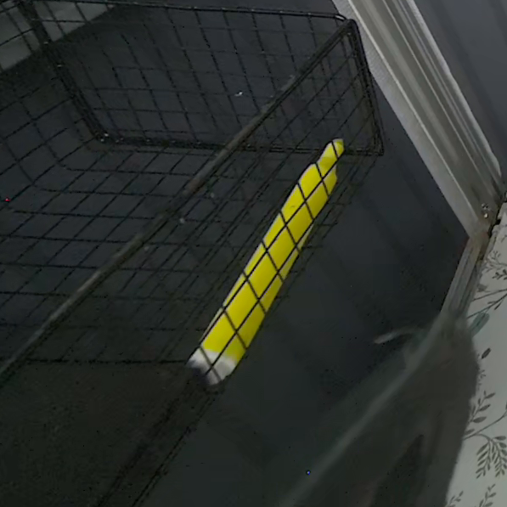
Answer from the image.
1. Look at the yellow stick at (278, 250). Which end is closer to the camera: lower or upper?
Lower
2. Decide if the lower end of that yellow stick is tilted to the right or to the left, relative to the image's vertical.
Left
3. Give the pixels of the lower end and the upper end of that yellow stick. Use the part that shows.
(204, 382) and (338, 140)
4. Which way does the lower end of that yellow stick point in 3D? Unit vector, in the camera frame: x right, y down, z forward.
(-0.35, 0.80, -0.48)
